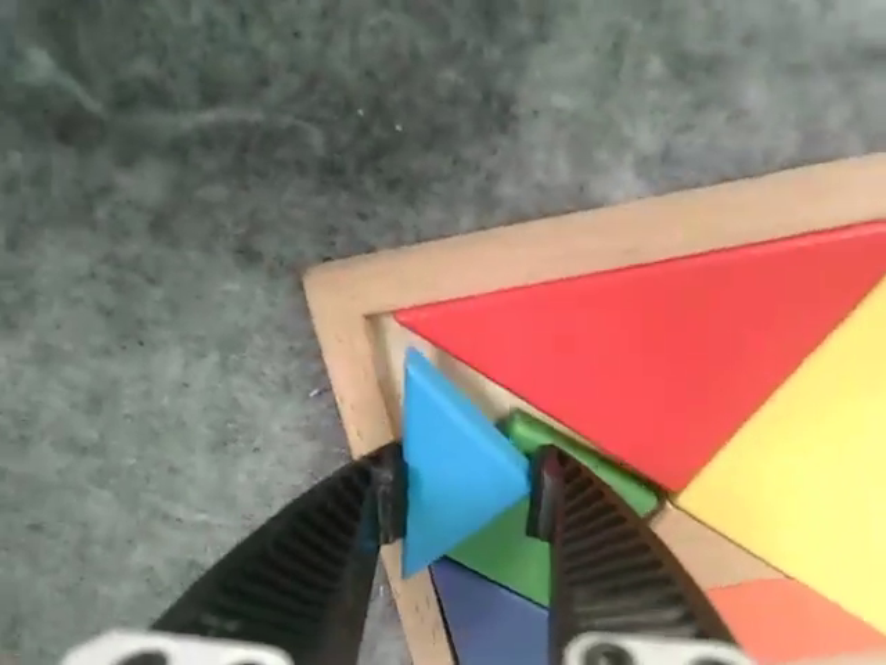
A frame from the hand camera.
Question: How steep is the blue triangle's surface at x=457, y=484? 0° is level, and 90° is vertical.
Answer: 16°

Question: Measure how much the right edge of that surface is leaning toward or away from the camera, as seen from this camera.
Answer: 9° toward

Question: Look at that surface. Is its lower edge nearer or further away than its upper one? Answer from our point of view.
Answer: further away

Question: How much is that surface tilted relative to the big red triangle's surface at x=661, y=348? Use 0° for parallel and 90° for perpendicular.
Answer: 14°

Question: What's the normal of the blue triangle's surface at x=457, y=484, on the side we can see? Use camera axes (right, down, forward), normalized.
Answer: x=-0.16, y=0.29, z=-0.94

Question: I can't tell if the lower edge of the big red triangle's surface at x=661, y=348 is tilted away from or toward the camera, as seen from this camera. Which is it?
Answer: away

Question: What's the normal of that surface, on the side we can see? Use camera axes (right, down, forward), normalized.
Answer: x=0.07, y=0.39, z=-0.92

